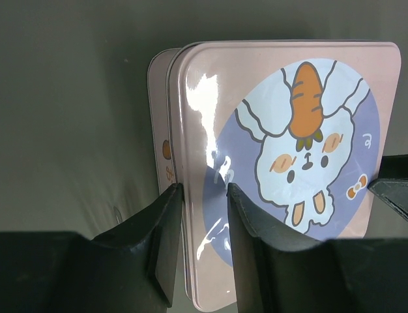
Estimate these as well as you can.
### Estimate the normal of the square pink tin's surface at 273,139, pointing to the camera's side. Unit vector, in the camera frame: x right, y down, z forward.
(0.44, 0.29, -0.85)

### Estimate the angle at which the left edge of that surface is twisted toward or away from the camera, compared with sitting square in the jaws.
27 degrees toward

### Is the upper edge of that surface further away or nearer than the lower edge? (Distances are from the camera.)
Nearer

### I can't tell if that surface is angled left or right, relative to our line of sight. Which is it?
Right

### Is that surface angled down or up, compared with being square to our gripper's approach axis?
Up

